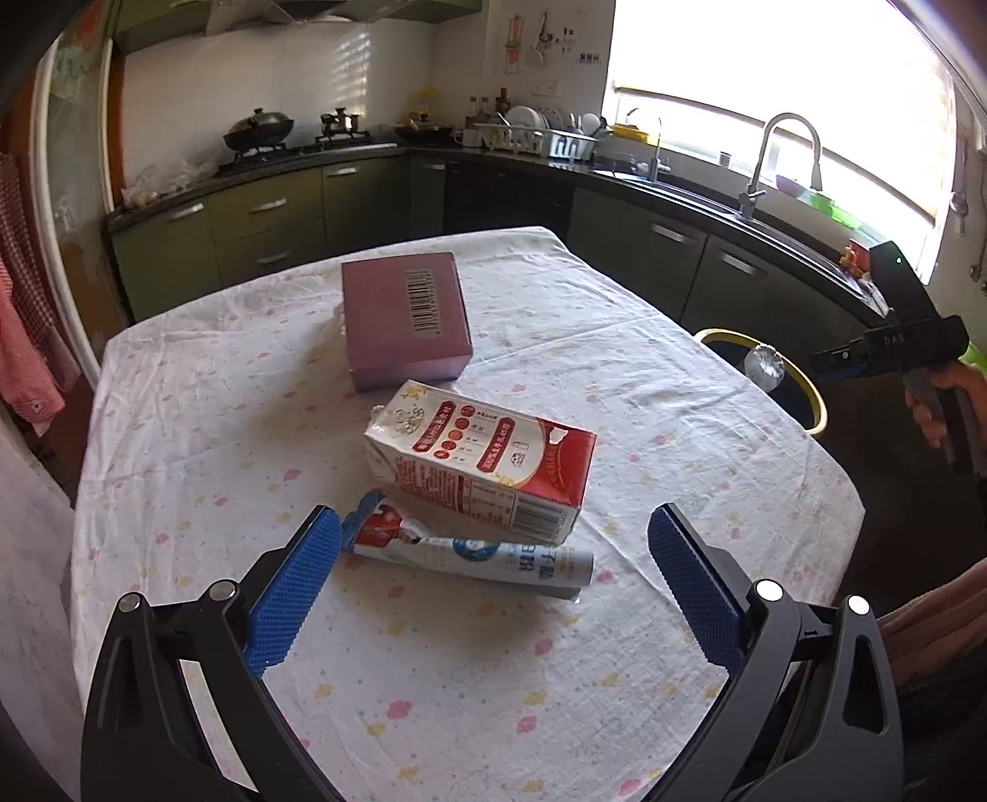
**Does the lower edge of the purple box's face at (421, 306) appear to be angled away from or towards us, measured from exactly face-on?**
towards us

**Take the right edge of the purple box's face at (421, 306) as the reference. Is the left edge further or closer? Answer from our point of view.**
closer

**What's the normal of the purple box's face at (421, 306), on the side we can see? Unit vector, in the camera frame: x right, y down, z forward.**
(0.32, -0.26, -0.91)

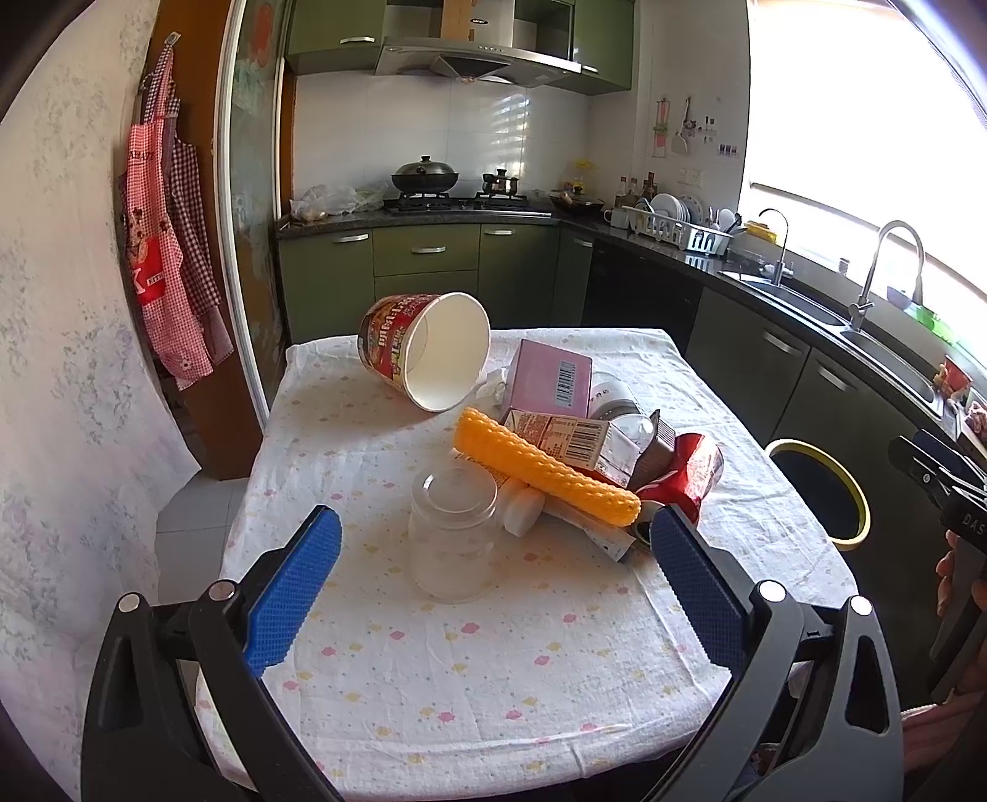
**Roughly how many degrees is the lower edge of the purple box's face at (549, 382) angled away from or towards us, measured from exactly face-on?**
26 deg towards us

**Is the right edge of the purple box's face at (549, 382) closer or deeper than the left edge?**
deeper

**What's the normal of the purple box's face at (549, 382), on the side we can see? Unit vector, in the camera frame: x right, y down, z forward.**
(0.14, -0.38, -0.92)

